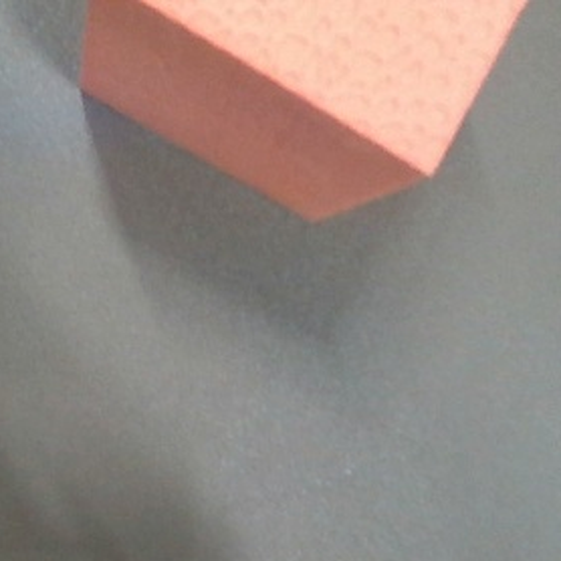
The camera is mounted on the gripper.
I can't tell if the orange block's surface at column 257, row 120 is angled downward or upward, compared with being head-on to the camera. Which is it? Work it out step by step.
Normal (right, down, forward): [-0.46, 0.87, -0.16]
Result: Down
